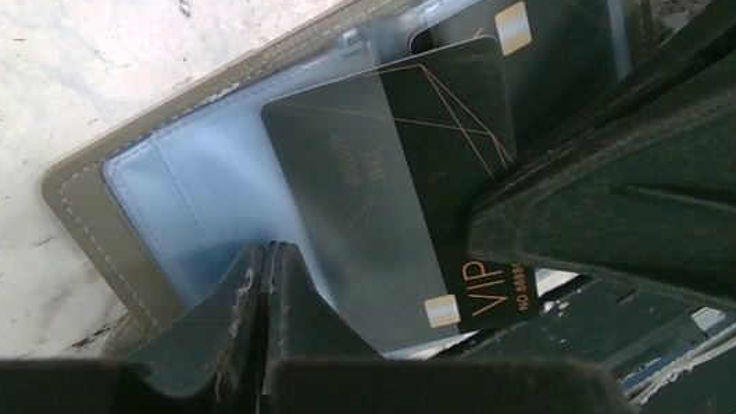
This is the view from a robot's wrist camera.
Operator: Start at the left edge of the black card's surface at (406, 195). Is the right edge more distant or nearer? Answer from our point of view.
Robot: More distant
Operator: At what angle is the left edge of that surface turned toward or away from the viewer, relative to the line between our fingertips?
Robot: Toward the viewer by 6 degrees
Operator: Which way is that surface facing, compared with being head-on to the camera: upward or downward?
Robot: Downward
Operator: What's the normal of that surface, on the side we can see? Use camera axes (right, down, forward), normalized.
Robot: [0.22, 0.45, -0.86]
